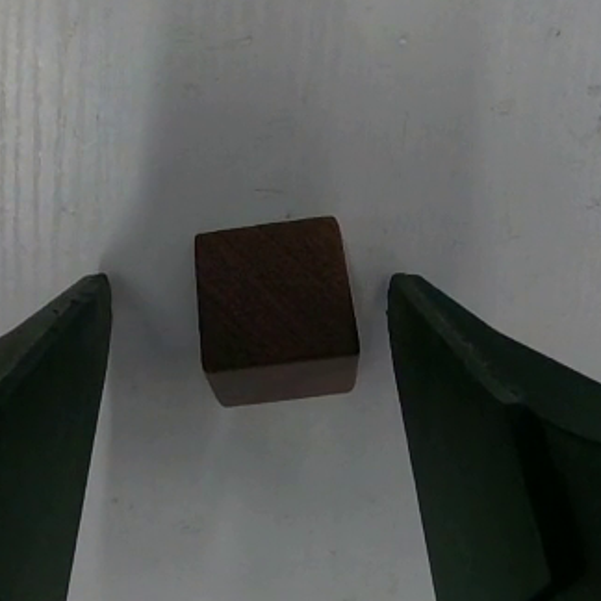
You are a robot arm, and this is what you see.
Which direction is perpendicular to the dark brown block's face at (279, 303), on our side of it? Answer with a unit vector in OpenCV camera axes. [-0.02, -0.17, -0.99]
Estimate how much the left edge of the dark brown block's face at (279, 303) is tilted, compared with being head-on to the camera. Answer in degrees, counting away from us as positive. 3
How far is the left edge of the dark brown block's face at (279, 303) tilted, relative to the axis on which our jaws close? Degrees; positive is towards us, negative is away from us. -4
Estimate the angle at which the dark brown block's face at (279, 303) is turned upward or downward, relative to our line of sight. 10° upward
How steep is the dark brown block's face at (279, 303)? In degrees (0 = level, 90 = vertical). 34°
